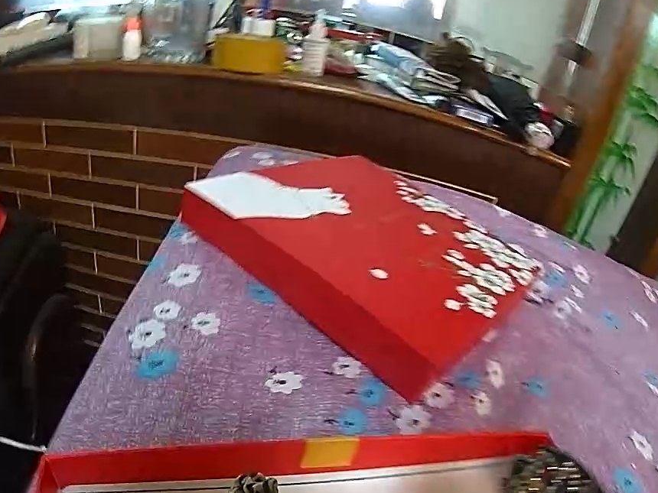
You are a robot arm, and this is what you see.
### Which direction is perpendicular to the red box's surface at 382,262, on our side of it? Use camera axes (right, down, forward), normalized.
(0.27, -0.83, -0.49)

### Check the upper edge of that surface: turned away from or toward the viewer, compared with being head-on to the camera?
Away.

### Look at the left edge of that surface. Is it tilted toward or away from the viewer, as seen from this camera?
Toward.

